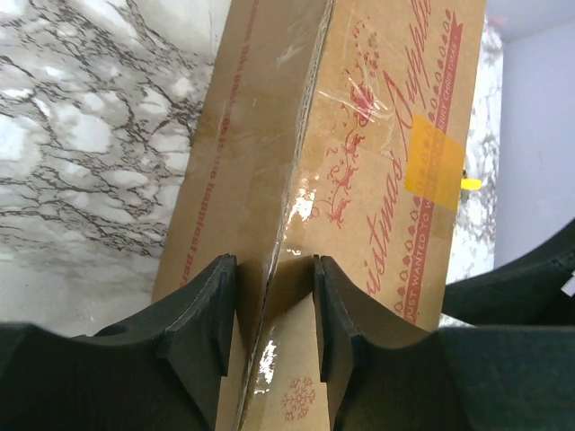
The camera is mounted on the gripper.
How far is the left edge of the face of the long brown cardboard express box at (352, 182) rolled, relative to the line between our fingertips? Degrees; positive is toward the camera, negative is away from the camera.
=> 38
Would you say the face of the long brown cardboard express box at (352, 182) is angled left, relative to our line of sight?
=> No
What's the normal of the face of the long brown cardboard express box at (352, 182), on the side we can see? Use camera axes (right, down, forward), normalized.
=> (0.61, 0.02, -0.80)
